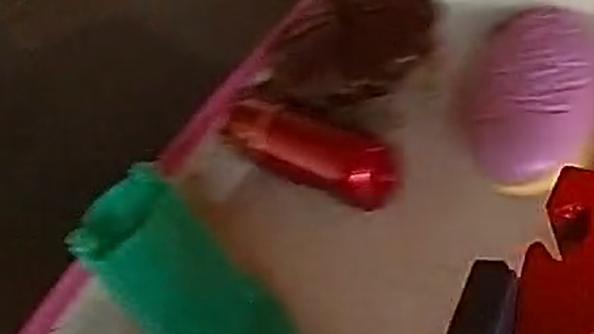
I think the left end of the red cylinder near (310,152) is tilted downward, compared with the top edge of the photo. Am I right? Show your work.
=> Ends: left (226,116); right (396,188)
Result: nope
